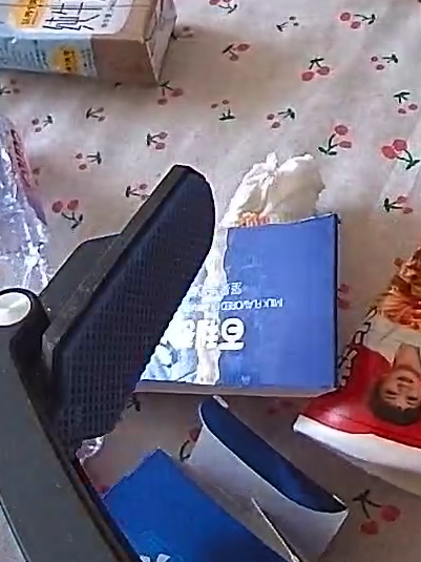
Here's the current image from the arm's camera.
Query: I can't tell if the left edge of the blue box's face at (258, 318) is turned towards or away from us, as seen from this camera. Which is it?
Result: Away
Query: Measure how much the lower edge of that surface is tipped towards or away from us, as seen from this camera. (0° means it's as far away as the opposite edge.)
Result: Towards by 18 degrees
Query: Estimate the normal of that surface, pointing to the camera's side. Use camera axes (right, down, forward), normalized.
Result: [-0.57, -0.32, -0.76]
